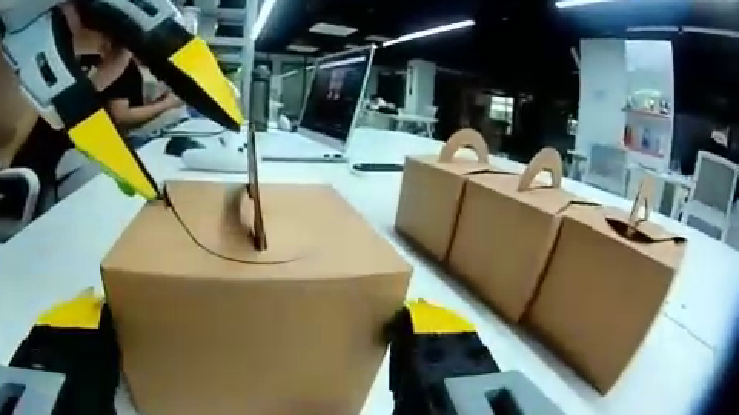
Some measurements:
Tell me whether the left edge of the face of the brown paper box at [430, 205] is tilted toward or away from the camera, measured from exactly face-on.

away

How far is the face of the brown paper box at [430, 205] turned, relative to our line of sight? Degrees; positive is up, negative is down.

-3

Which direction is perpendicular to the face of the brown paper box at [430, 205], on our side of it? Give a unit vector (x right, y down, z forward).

x=-0.89, y=0.02, z=-0.46

